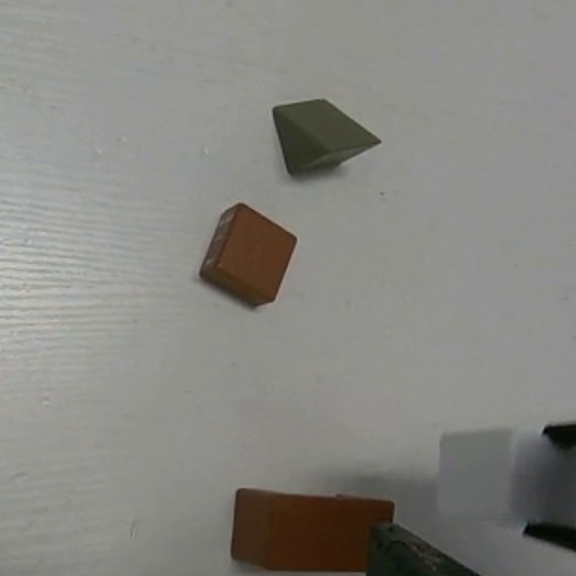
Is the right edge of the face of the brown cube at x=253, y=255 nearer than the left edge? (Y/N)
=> N
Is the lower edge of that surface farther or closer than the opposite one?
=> closer
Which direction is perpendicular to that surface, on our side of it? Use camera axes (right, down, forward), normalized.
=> x=0.53, y=-0.13, z=-0.84
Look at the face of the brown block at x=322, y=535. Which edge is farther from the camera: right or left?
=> right
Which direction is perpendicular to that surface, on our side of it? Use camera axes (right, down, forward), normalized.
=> x=0.54, y=-0.15, z=-0.83
